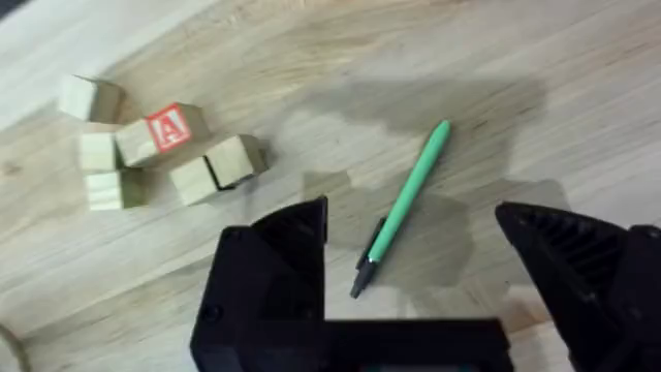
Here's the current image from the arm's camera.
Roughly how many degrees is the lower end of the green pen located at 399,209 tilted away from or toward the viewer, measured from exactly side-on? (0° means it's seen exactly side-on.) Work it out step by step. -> Ends: lower 350,296; upper 448,121
Axis, upper to lower (right, down, forward): (-0.46, 0.88, 0.12)
Result: 6 deg away
